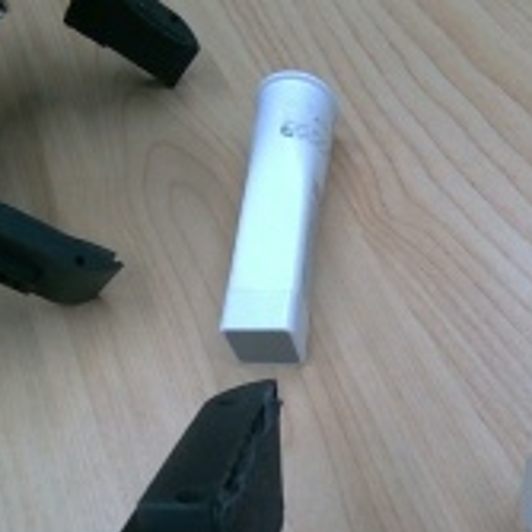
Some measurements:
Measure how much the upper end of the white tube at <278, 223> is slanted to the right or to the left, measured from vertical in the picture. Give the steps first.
Ends: upper <302, 72>; lower <256, 363>
Result: to the right by 9 degrees
